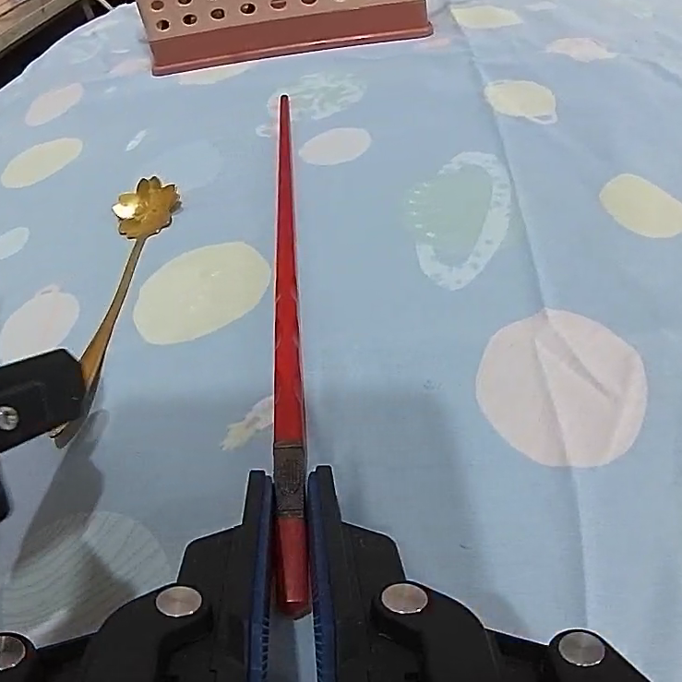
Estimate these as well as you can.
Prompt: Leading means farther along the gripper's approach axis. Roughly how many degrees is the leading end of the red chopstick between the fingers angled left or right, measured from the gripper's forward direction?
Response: Left by 1°.

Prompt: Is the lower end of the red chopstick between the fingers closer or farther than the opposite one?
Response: Closer.

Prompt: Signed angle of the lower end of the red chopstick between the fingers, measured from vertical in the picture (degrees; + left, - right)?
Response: -1

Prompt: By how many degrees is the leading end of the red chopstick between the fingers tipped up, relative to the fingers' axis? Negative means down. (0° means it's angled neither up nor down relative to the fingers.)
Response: 31

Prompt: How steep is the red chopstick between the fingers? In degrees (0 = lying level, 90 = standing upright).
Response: 2°.

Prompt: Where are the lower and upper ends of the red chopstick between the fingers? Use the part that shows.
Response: <293, 618> and <283, 95>

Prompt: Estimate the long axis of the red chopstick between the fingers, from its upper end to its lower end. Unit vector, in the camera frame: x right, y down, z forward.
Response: [0.08, 0.71, -0.70]

